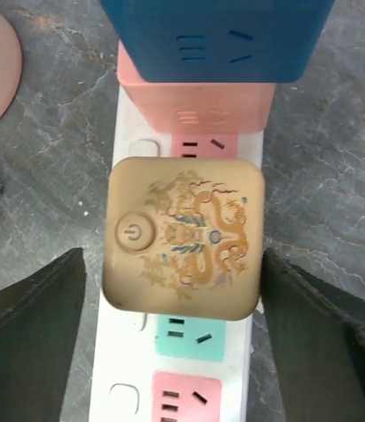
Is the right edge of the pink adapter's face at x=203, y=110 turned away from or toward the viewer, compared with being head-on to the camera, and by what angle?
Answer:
4 degrees toward
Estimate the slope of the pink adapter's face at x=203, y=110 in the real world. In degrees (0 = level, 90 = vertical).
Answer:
90 degrees
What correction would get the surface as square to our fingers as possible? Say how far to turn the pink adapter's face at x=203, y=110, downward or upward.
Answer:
Turn it 33 degrees up
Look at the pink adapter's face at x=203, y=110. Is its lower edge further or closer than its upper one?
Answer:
Further
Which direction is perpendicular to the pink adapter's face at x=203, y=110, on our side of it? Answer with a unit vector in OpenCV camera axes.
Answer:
x=-0.04, y=0.99, z=-0.10
